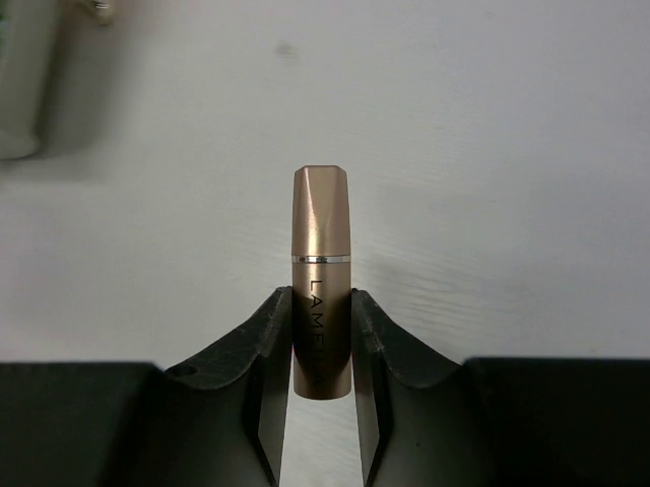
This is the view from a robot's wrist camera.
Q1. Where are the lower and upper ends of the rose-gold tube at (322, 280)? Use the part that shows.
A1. (323, 400) and (320, 165)

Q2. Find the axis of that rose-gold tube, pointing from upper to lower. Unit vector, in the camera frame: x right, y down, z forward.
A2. [0.01, 0.99, -0.11]

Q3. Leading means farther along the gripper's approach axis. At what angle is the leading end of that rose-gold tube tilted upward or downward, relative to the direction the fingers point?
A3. 35° up.

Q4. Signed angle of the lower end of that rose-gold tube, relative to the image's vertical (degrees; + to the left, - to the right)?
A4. -1

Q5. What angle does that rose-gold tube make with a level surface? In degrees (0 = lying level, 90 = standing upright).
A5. 10°.

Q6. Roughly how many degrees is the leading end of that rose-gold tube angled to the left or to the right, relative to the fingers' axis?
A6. 0°.

